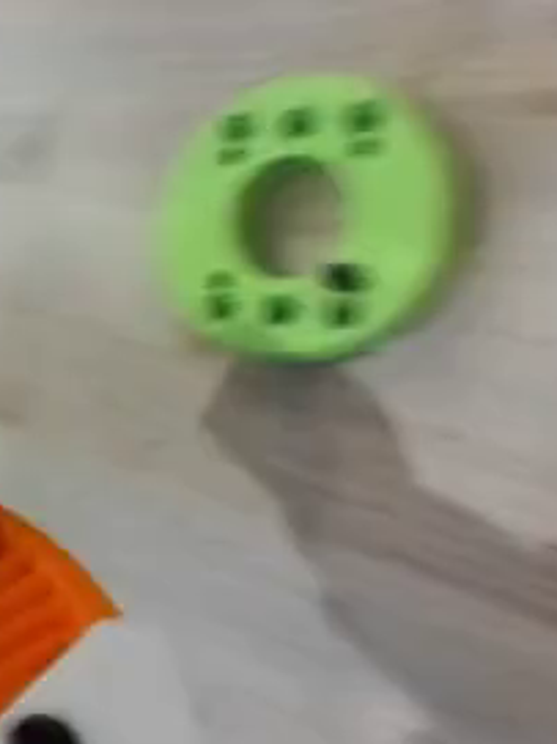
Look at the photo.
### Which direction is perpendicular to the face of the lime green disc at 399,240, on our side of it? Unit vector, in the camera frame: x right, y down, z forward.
x=-0.35, y=-0.10, z=-0.93

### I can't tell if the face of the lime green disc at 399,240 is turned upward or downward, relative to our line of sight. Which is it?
up

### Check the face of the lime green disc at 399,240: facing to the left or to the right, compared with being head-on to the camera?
left

